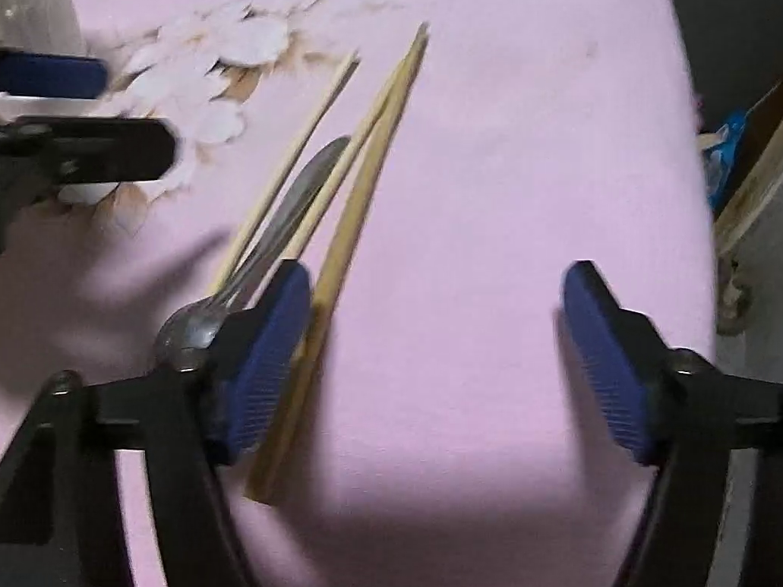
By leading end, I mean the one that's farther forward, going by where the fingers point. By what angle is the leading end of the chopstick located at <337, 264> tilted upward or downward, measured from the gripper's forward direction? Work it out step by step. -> Ends: upper <424, 24>; lower <262, 502>
Axis, lower to upper (right, down, forward): x=0.22, y=-0.87, z=0.45
Fingers: x=0.08, y=-0.54, z=0.84
Result: Upward by 29°
